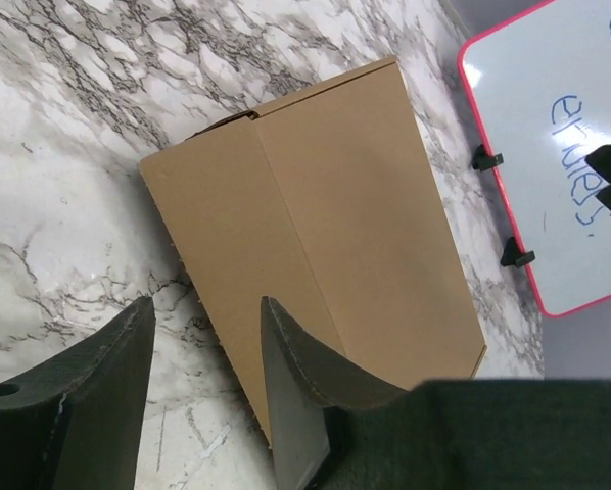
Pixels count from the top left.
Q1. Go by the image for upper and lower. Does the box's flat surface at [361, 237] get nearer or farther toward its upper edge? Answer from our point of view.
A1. farther

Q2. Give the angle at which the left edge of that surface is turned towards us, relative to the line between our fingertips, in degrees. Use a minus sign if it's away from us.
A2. 41

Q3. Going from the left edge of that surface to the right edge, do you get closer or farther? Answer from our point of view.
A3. farther

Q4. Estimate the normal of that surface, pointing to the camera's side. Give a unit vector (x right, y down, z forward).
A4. (0.78, -0.13, -0.61)

